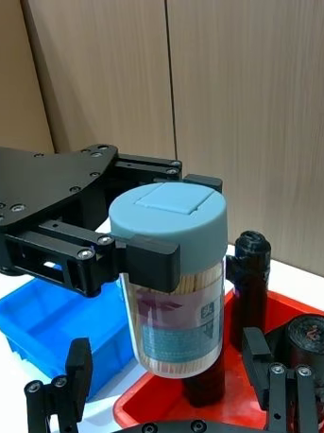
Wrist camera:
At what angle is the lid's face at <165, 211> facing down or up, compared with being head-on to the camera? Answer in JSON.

{"direction": "up", "degrees": 61}

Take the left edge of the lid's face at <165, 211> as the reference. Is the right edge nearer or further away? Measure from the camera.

Nearer.

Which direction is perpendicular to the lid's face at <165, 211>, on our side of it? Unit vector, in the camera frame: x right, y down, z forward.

(-0.08, -0.87, -0.49)

